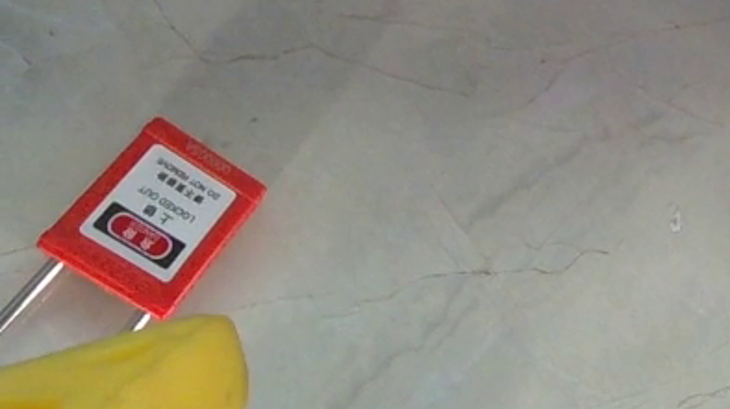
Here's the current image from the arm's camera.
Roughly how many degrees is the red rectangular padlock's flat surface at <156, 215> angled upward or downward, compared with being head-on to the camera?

upward by 9 degrees

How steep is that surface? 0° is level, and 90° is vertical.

1 degree

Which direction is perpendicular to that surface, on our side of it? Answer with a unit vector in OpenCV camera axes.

x=0.23, y=-0.16, z=-0.96

